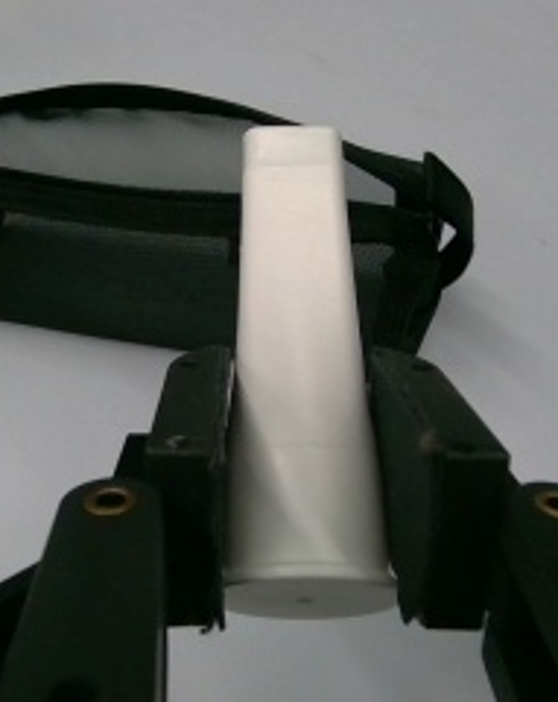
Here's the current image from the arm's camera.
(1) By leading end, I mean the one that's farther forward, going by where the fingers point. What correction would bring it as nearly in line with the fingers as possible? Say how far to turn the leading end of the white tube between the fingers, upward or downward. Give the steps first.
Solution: Ends: upper 296,127; lower 307,618
Axis, lower to upper (right, down, forward): x=0.00, y=-0.88, z=0.48
Fingers: x=-0.07, y=-0.31, z=0.95
Result: Turn it down by 43°
